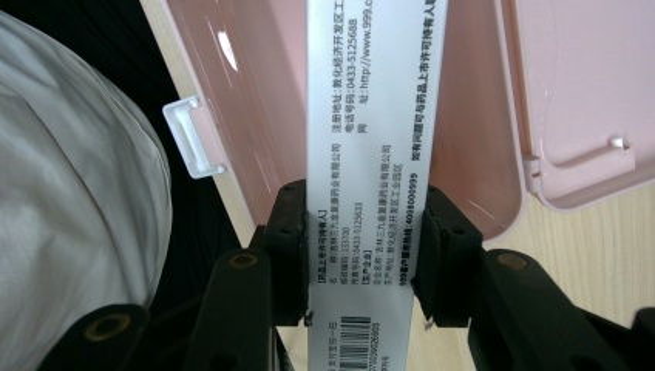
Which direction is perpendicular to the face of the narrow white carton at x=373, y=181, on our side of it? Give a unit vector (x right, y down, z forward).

[-0.03, 0.28, -0.96]

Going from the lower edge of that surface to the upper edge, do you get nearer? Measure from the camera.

yes

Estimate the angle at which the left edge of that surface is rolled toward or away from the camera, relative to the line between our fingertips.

2 deg away from the camera

